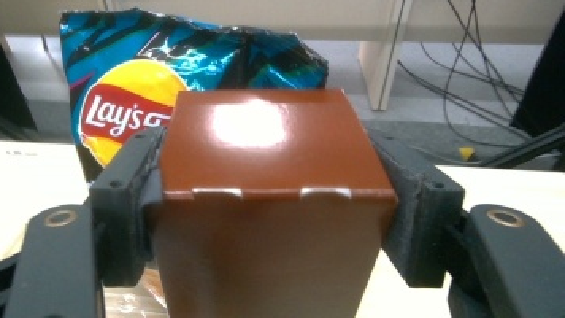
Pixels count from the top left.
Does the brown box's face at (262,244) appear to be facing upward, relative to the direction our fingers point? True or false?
false
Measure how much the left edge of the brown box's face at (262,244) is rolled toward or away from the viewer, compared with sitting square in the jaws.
toward by 4°
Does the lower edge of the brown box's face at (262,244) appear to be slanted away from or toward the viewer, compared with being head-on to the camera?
away
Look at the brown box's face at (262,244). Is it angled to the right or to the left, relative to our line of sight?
right
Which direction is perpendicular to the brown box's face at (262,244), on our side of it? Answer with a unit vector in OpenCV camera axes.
[0.21, 0.57, -0.79]
